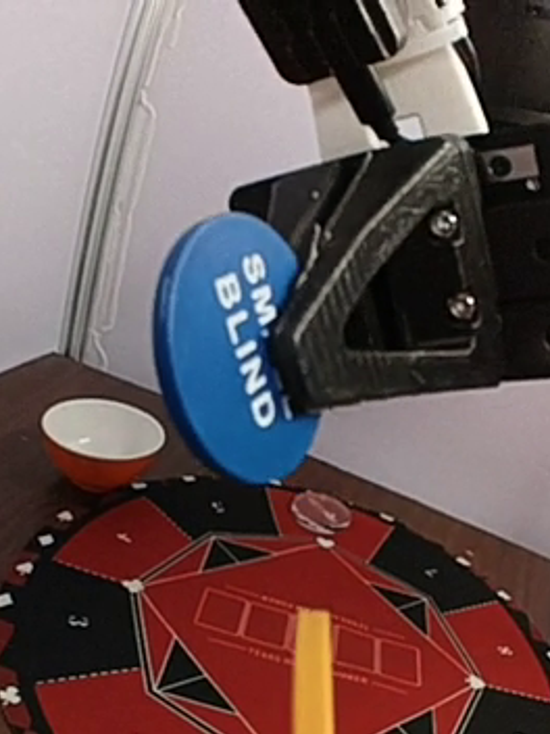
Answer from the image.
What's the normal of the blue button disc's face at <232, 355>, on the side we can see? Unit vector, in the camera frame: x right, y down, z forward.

(0.79, -0.10, -0.61)

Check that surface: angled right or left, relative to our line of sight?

right

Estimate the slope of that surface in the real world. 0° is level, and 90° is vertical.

60°

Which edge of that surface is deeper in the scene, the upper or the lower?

upper

